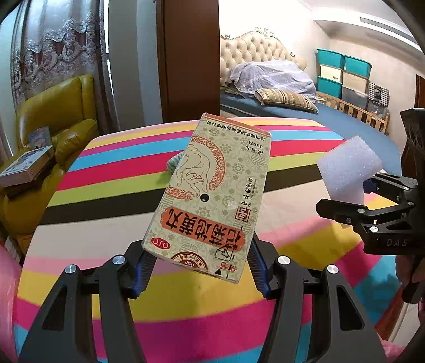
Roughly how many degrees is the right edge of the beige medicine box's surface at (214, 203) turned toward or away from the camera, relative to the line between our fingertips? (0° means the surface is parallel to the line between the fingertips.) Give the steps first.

Normal (right, down, forward): [0.08, -0.40, -0.91]
Line between the fingertips: [1.00, 0.01, 0.06]
Result: 1 degree away from the camera

